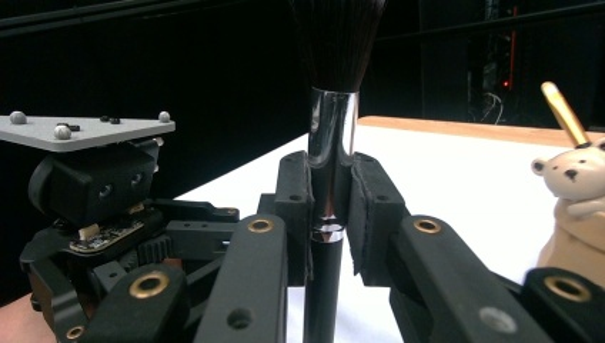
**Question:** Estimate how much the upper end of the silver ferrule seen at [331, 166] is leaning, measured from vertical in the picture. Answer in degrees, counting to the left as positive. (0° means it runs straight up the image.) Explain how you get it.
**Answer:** Ends: upper [331, 89]; lower [331, 242]
Result: 0

